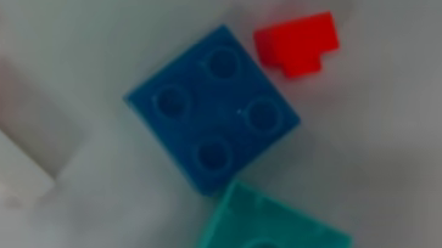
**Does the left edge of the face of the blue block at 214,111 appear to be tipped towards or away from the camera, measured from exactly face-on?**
towards the camera

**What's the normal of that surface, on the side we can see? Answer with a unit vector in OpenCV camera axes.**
(0.23, 0.00, -0.97)

